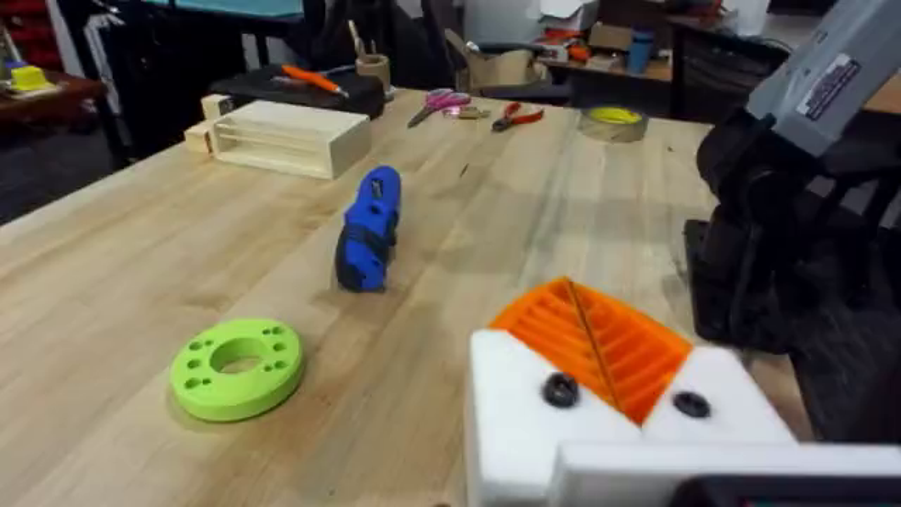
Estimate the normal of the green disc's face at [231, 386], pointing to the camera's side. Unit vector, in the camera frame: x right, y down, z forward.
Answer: x=0.03, y=-0.84, z=-0.55
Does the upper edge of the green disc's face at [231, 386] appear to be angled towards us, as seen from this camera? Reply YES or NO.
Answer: NO
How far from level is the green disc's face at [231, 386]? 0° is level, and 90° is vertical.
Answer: 0 degrees
